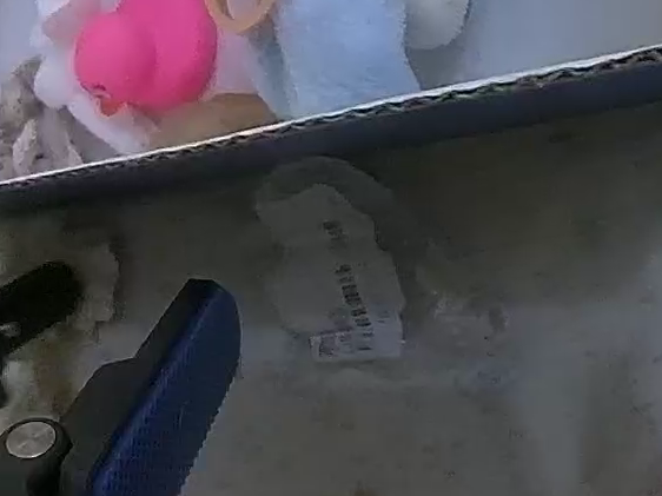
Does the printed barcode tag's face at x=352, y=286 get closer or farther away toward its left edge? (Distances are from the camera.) farther away
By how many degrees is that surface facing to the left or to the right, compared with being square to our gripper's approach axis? 13 degrees left
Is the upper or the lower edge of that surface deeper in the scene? lower
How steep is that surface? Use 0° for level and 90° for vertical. 24 degrees
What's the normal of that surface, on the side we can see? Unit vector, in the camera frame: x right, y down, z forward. x=-0.41, y=0.28, z=-0.87
